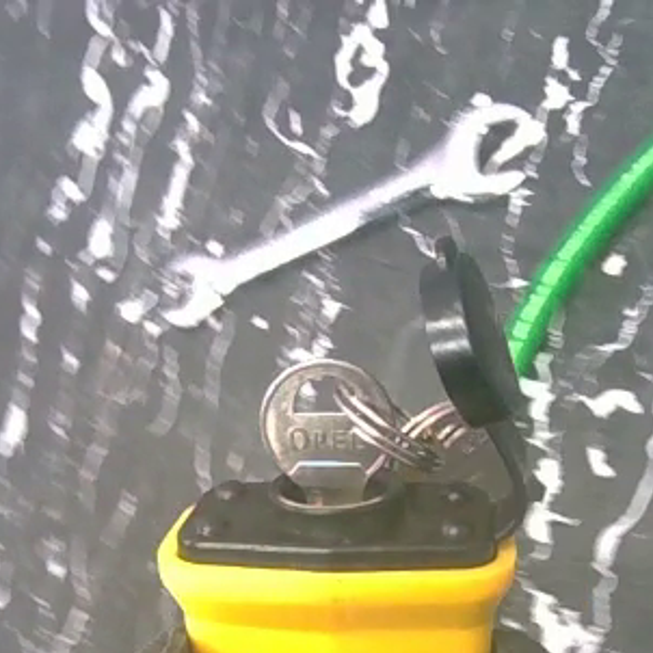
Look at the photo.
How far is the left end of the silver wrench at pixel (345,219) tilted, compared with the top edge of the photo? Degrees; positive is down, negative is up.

25

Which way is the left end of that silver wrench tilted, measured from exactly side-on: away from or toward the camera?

away

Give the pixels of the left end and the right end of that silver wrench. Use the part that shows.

(159,304) and (541,130)

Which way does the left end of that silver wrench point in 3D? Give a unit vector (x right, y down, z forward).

x=-0.81, y=0.31, z=0.49

